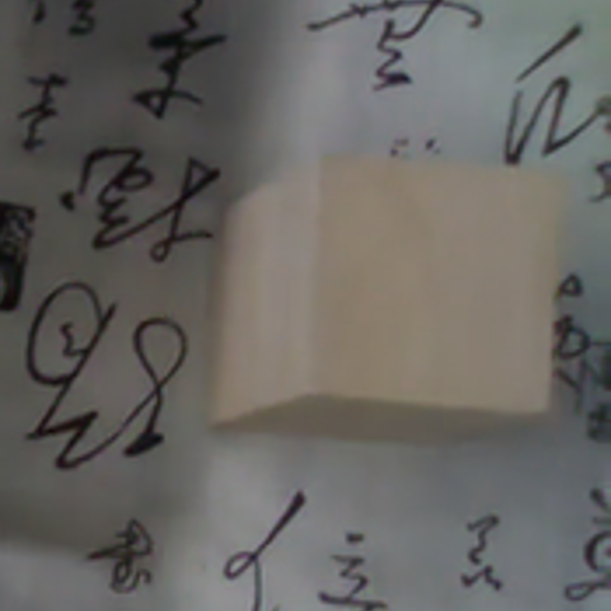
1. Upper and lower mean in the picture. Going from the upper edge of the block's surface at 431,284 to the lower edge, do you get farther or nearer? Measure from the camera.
nearer
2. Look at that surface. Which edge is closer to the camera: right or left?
left
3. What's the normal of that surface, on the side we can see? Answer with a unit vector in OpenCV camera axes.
[0.43, -0.19, -0.88]
